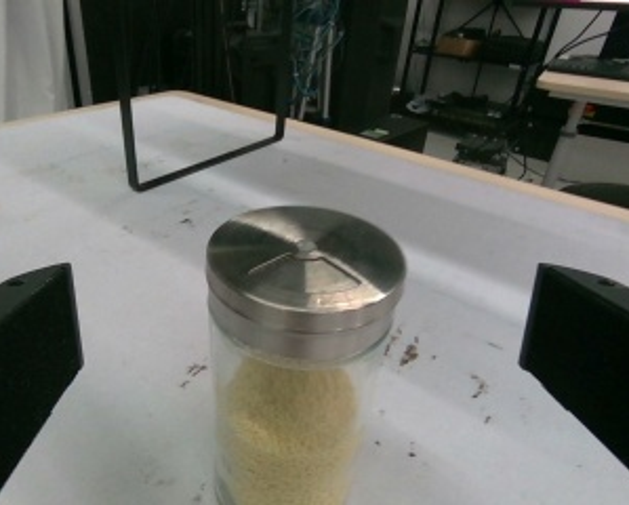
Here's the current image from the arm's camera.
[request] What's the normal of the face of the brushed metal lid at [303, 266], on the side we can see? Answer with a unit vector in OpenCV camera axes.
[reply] x=0.11, y=-0.82, z=-0.56
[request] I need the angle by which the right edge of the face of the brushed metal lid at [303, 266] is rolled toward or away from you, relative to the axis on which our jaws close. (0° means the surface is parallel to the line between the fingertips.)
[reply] Away from me by 2°
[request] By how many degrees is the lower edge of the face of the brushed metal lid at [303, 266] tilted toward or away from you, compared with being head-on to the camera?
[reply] Toward me by 54°
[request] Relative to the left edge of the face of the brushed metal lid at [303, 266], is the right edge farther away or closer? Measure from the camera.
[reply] Farther away
